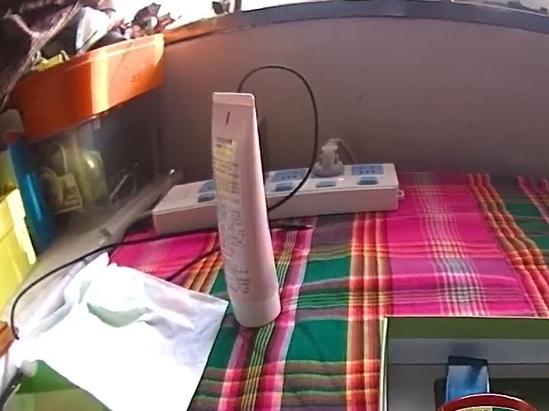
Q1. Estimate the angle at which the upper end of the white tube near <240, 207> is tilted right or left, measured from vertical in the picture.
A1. Left by 7°

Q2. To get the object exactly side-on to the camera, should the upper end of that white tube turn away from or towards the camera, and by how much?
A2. Turn it away from the camera by 20°

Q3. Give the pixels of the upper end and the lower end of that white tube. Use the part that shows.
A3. <232, 89> and <260, 325>

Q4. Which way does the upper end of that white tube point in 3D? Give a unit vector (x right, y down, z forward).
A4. x=-0.12, y=-0.94, z=-0.33

